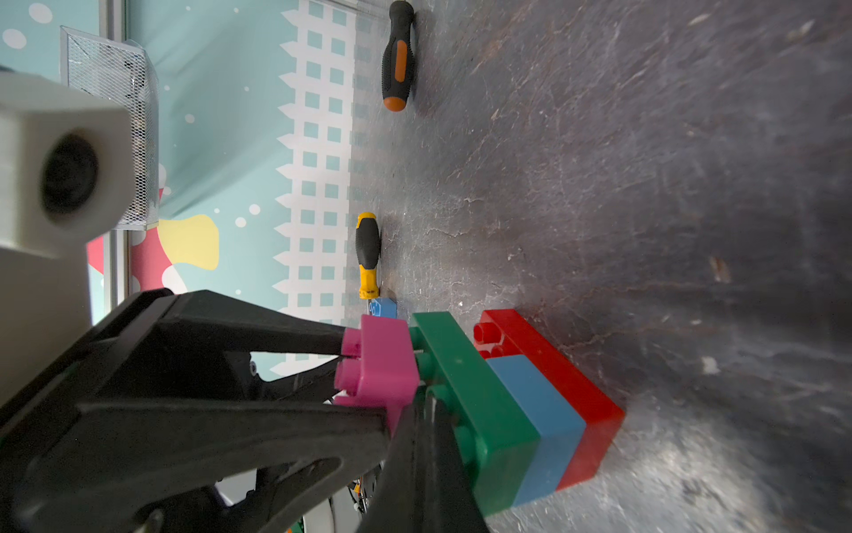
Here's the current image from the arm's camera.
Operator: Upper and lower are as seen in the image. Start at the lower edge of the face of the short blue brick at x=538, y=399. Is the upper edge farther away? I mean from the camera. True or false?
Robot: true
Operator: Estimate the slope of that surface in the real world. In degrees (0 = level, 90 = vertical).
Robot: 89°
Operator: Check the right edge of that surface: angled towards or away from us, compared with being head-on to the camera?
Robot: away from us
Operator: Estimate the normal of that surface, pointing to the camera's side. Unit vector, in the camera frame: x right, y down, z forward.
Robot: x=0.21, y=-0.90, z=-0.39
